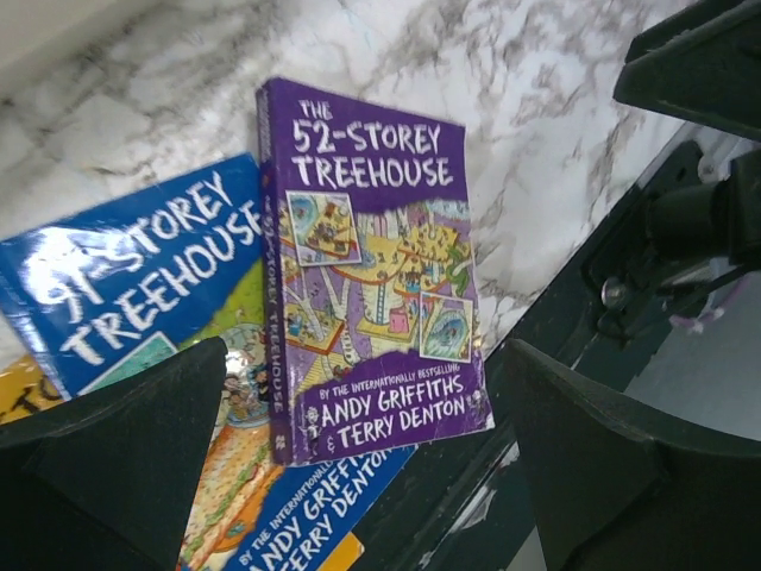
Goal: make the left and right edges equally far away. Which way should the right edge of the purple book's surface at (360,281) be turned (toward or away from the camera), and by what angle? Turn it toward the camera by 34 degrees
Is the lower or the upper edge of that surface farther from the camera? The upper edge
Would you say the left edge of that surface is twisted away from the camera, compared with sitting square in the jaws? No
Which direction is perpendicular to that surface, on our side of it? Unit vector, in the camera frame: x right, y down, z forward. x=0.58, y=-0.20, z=-0.79
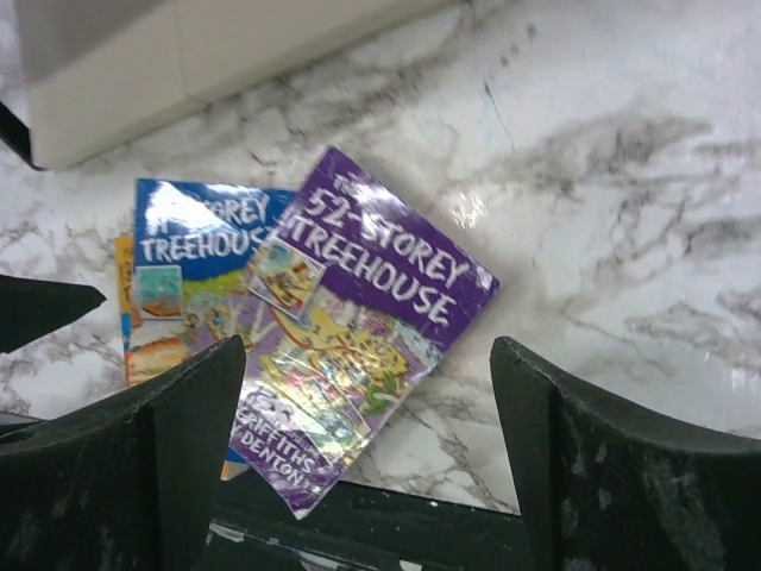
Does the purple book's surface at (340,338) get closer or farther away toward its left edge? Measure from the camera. Farther away
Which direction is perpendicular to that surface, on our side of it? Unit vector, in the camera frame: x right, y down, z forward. x=-0.30, y=0.06, z=-0.95
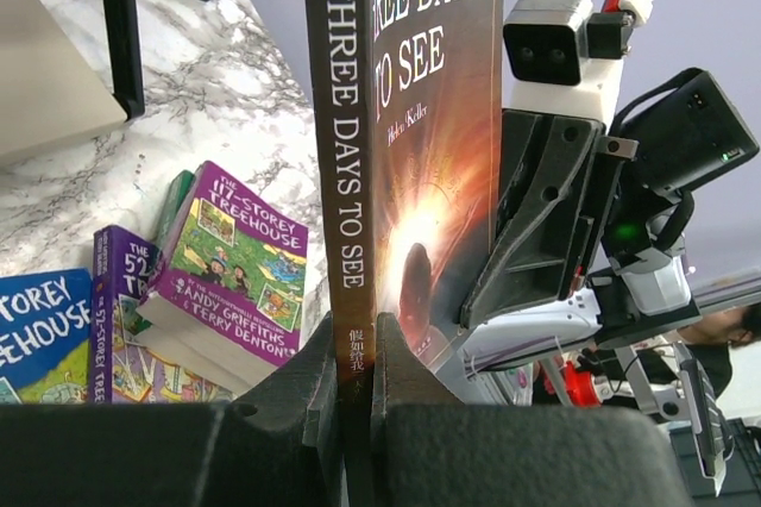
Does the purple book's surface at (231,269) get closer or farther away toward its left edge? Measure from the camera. Closer
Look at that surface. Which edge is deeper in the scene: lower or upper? The upper edge
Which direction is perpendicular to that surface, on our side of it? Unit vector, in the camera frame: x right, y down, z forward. x=0.78, y=-0.53, z=-0.34
